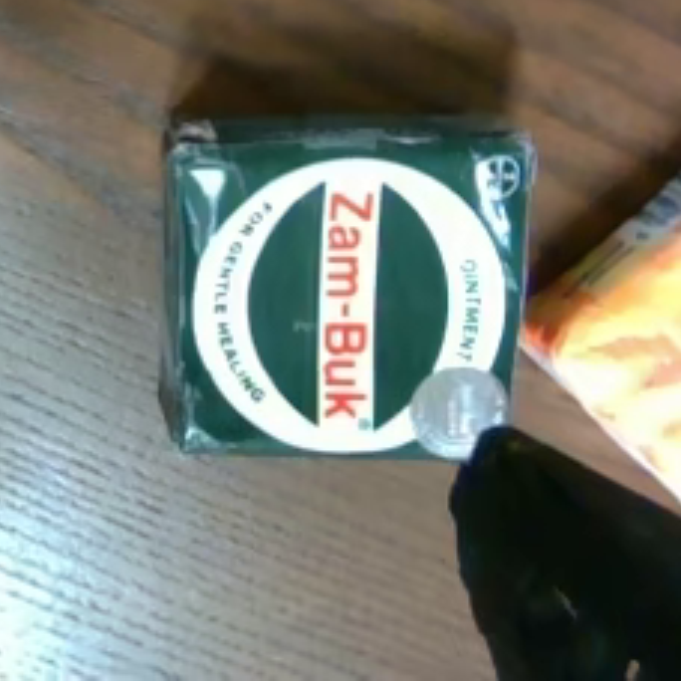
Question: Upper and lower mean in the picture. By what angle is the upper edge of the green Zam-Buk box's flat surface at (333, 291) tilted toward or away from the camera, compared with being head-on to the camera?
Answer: Toward by 18°

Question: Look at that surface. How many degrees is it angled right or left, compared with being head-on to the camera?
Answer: Right by 13°

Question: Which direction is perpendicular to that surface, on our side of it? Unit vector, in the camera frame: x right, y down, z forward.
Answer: [0.21, 0.35, -0.91]

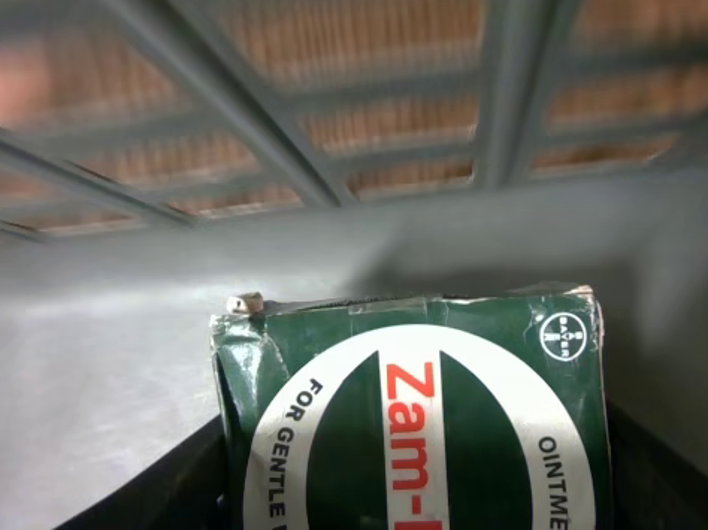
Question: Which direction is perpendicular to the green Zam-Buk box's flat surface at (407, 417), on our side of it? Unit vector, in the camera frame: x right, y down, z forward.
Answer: [-0.19, -0.03, -0.98]

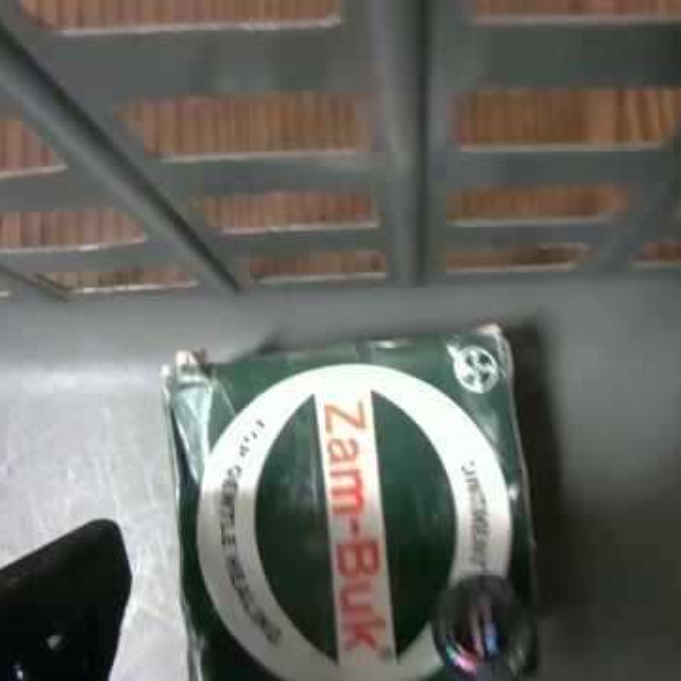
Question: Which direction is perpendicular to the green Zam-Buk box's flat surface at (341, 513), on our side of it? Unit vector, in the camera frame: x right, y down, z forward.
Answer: [-0.10, -0.12, -0.99]

